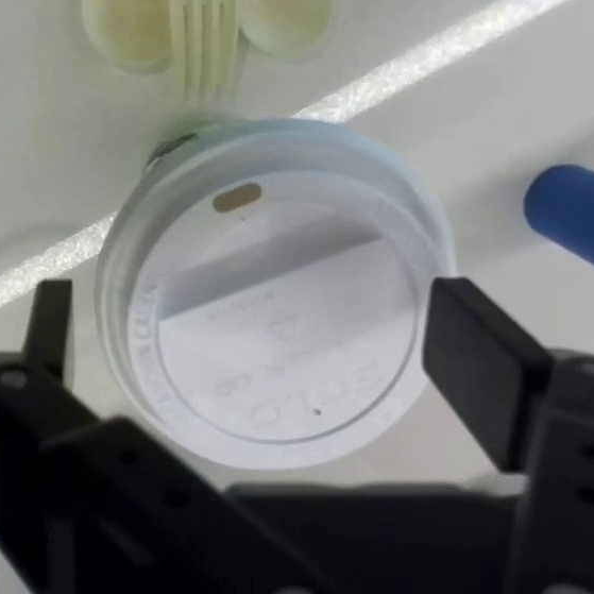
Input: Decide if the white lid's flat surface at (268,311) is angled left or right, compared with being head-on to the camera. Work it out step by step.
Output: Normal (right, down, forward): [0.18, 0.39, -0.90]
Result: Right.
